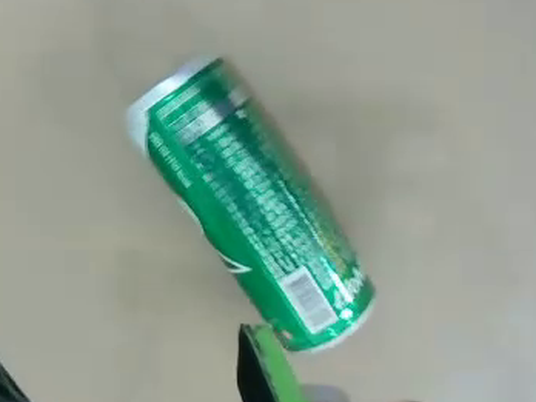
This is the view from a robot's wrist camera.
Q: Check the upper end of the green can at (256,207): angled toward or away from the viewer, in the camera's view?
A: Toward
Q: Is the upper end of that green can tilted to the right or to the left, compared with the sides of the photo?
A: Left
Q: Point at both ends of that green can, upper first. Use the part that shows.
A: (168,77) and (340,340)
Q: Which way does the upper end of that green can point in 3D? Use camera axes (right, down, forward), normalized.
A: (-0.53, -0.81, -0.24)
